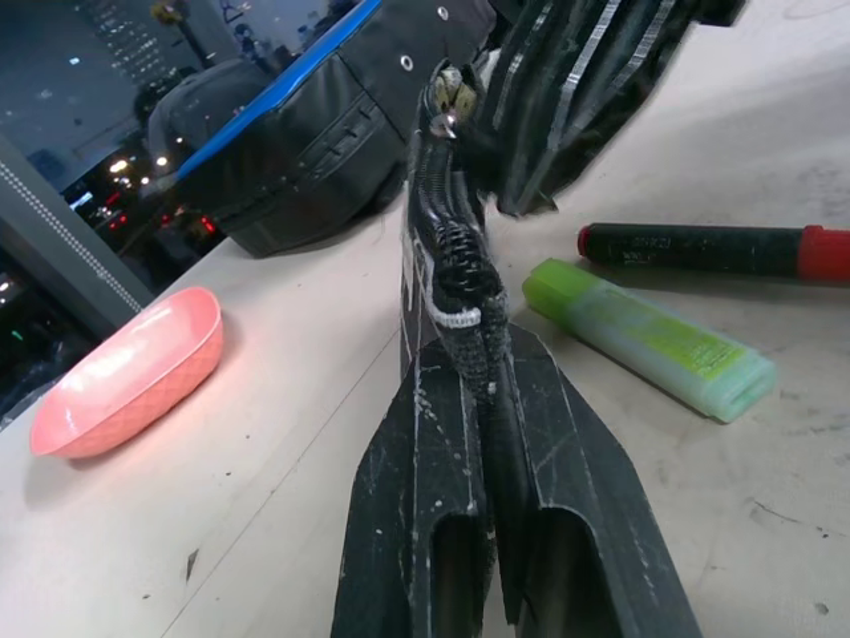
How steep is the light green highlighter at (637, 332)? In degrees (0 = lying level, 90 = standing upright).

0°

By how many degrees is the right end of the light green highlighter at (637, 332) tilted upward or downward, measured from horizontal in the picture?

30° down

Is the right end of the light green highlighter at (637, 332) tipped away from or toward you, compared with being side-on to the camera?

Toward

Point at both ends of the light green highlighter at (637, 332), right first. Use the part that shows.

(761, 403) and (530, 271)

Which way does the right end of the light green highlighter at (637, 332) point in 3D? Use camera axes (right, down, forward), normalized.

x=0.36, y=0.37, z=-0.86

